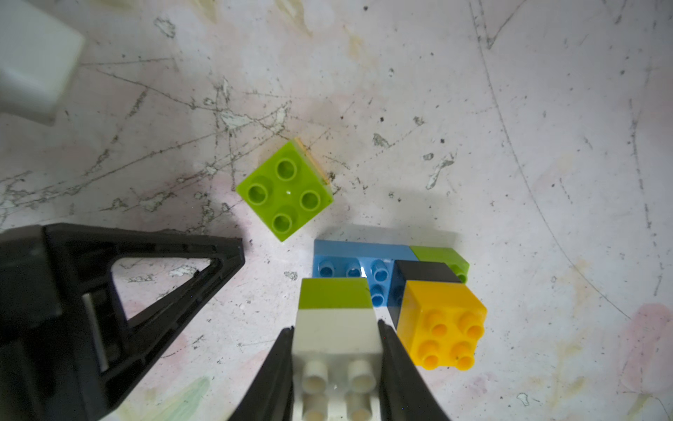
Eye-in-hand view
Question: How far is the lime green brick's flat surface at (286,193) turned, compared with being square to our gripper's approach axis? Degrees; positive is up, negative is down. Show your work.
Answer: Normal (right, down, forward): (0.08, 0.27, -0.96)
Fingers: (0.00, -0.46, 0.89)
Result: 11

